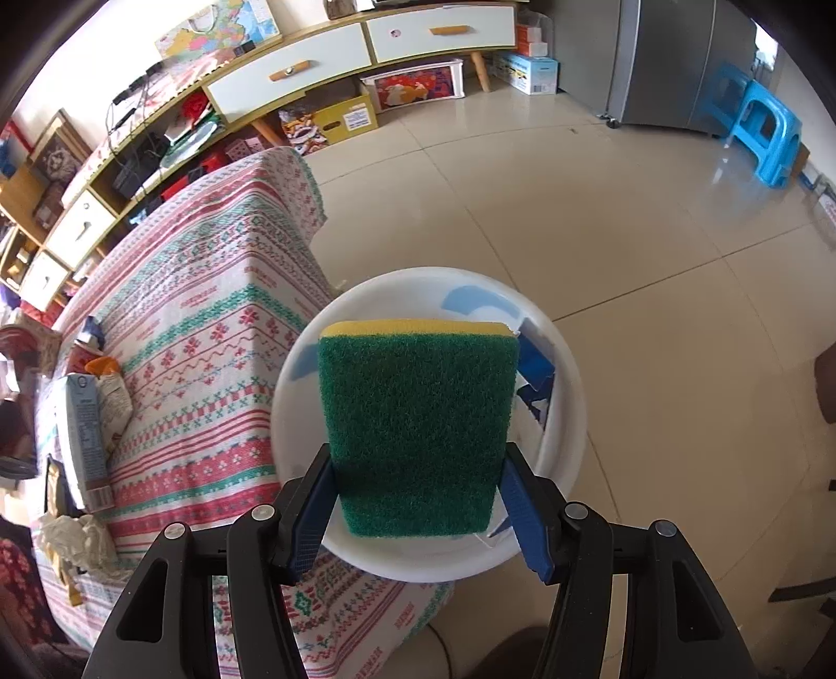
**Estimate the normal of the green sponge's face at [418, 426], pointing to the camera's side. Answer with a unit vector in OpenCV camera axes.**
[0.03, 0.15, -0.99]

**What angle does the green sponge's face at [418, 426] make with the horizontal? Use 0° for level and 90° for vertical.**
35°.

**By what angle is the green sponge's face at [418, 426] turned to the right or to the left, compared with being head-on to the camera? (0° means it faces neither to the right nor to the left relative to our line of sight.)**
2° to the right.

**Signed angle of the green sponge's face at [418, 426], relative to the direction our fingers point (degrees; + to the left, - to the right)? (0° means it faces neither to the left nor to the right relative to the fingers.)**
-2

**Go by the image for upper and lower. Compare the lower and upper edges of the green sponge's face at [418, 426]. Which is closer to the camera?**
The upper edge.

